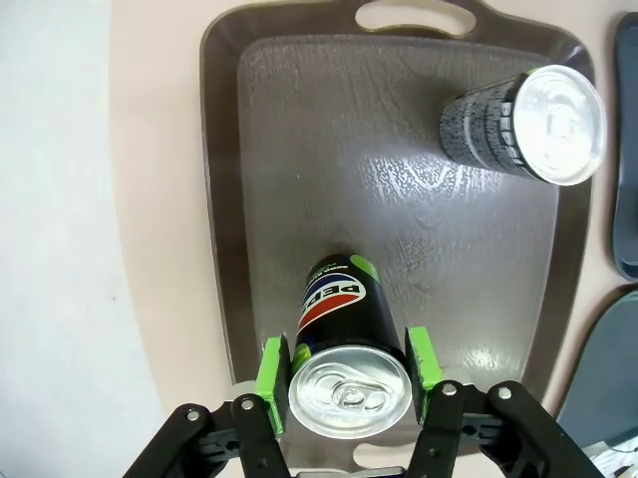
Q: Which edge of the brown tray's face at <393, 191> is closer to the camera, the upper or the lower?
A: upper
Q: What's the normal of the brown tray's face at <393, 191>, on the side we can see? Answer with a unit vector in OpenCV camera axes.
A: x=-0.02, y=0.28, z=-0.96
